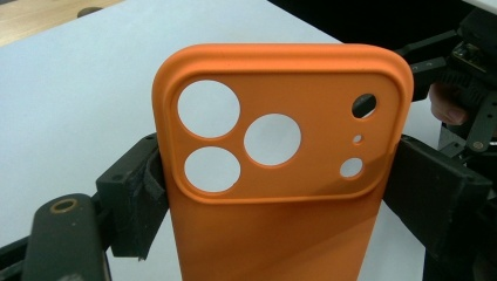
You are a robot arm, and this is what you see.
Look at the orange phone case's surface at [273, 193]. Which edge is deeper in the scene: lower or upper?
lower
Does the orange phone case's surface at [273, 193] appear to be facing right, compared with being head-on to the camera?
yes
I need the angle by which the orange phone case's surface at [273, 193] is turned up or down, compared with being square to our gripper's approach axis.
5° down
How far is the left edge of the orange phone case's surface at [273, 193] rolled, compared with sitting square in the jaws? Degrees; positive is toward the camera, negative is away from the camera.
7
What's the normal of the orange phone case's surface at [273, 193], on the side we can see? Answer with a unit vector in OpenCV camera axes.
[0.12, 0.38, -0.92]
